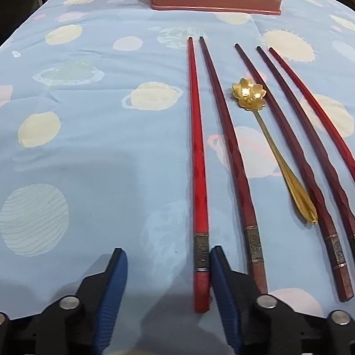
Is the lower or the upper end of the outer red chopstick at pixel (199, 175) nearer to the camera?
the lower end
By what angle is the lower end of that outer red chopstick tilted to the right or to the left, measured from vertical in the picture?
2° to the right
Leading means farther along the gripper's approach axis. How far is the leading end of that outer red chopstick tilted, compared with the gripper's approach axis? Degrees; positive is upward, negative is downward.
46
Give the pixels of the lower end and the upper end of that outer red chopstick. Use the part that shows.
(201, 313) and (189, 37)
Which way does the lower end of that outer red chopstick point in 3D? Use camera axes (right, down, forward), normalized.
[-0.01, 0.86, -0.52]
